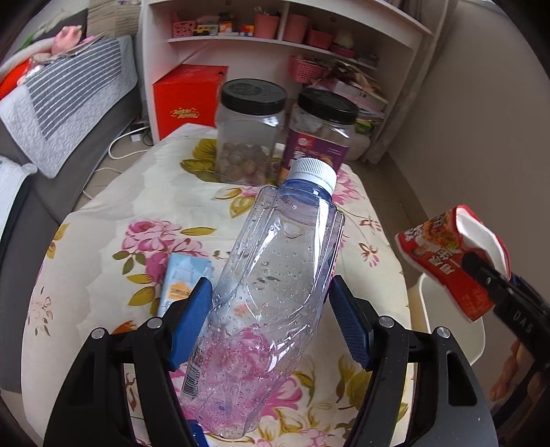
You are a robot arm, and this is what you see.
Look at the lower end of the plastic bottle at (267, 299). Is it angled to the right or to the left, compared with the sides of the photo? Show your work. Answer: Ends: lower (204, 429); upper (323, 161)
Result: left
